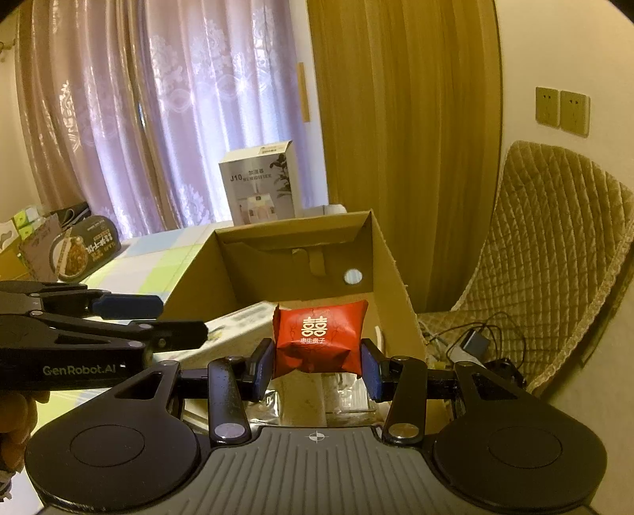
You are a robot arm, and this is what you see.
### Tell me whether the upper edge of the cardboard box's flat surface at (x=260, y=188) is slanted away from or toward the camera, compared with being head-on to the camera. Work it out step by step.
Normal (right, down, forward): (-0.03, 0.52, -0.85)
Result: Toward

